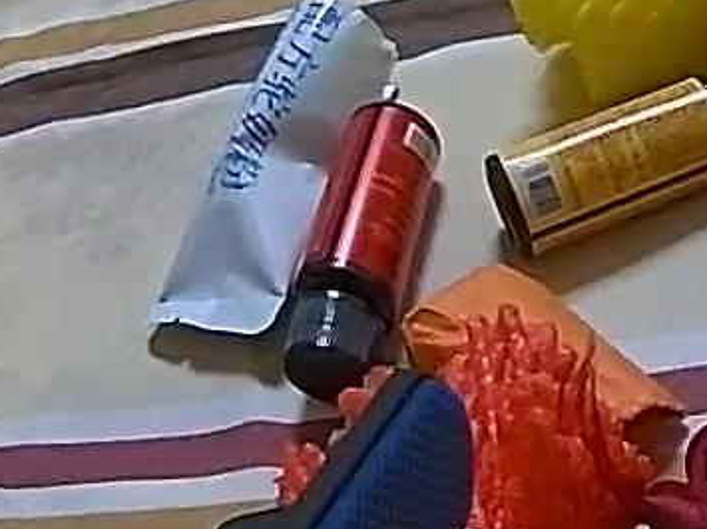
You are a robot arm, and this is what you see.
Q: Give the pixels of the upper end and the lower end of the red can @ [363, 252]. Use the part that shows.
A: [406, 104] and [326, 402]
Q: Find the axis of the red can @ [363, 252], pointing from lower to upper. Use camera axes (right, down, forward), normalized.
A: x=0.23, y=-0.79, z=0.57
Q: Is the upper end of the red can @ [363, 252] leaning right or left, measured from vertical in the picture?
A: right
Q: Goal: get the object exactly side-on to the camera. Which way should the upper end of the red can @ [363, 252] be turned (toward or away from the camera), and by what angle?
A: turn it 36 degrees toward the camera
